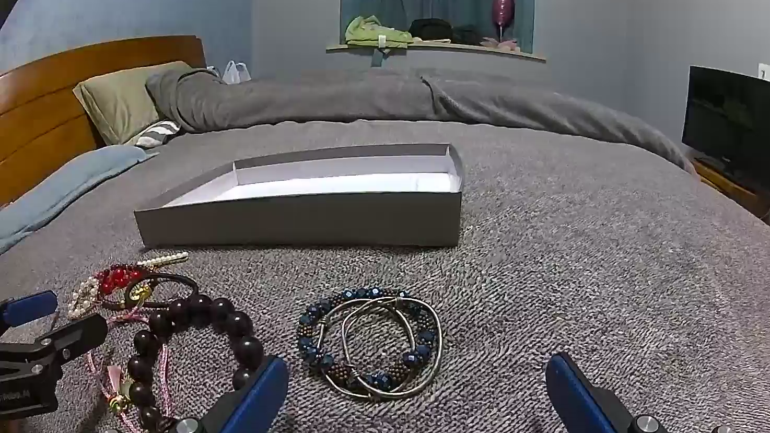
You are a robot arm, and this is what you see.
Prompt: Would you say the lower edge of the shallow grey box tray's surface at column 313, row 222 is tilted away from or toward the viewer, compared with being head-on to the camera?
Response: away

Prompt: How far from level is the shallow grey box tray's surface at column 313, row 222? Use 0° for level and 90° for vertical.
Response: 87 deg

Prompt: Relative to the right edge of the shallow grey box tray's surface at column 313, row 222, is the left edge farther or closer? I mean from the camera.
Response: farther

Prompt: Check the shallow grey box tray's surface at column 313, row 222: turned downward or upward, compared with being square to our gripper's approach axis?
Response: down

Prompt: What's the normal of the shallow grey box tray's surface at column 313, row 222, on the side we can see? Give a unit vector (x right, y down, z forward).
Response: [-0.15, 0.39, -0.91]

